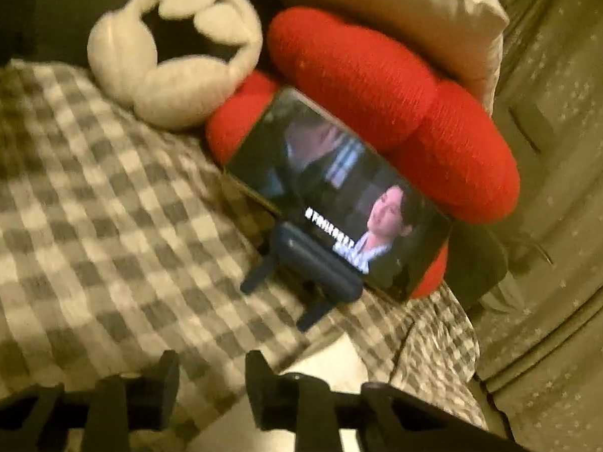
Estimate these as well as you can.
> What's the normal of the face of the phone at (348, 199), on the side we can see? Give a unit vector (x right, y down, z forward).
[0.19, 0.08, -0.98]
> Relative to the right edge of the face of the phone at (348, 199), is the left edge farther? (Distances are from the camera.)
nope
